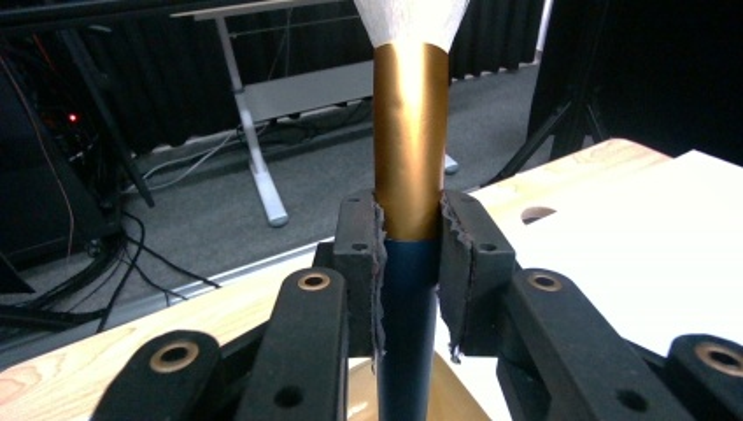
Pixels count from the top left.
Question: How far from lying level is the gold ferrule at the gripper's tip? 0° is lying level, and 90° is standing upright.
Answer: 62°

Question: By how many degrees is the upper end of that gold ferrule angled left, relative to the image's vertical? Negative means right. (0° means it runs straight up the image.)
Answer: -2

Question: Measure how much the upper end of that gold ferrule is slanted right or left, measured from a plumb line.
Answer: Right by 5°

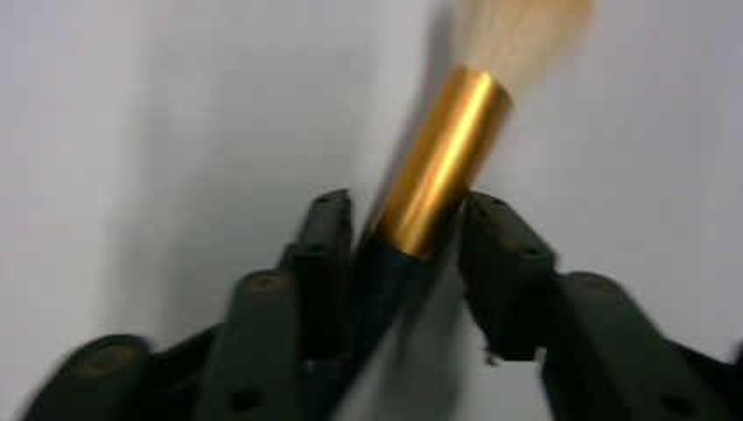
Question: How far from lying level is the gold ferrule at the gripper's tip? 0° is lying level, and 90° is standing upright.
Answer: 0°

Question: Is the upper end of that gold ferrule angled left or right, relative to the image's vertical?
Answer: Right

